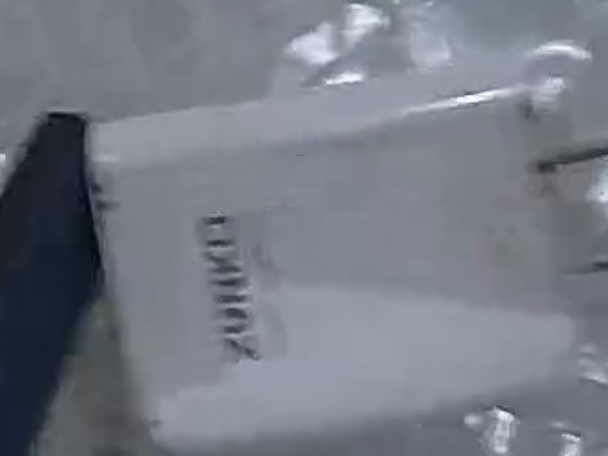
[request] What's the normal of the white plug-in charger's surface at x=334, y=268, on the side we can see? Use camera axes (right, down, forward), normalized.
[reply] x=-0.01, y=0.04, z=-1.00
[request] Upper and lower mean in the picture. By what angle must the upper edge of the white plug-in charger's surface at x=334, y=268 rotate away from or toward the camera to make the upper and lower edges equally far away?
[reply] turn it 4 degrees away from the camera
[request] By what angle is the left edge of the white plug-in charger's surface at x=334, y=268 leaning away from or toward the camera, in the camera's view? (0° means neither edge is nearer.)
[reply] 1 degree toward the camera
